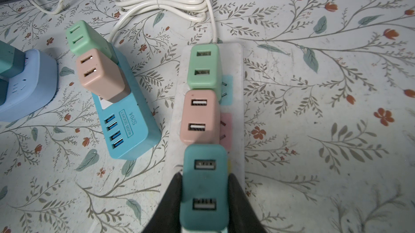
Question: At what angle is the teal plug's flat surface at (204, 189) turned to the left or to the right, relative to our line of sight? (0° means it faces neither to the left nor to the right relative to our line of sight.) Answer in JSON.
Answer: {"direction": "left", "degrees": 3}

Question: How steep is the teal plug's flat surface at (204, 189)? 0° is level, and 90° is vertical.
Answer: 8 deg

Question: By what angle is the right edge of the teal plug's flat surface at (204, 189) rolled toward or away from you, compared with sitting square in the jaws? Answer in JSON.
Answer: {"direction": "toward", "degrees": 3}

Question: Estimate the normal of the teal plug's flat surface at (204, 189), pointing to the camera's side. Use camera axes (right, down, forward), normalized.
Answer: [-0.03, -0.30, -0.95]

